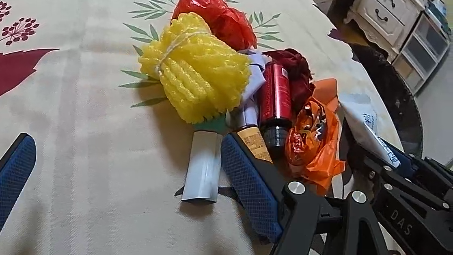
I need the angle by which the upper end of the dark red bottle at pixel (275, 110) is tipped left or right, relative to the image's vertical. 0°.
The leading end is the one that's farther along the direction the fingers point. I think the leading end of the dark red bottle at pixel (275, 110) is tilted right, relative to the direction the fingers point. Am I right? Yes.
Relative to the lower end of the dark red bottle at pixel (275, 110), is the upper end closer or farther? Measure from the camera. Farther.
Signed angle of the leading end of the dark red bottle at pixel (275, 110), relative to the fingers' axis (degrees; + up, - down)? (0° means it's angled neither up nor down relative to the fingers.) 39
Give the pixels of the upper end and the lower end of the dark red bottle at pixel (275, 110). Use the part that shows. (274, 62) and (273, 159)
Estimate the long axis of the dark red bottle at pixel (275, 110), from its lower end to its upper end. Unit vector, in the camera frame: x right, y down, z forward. [0.12, -0.88, 0.45]
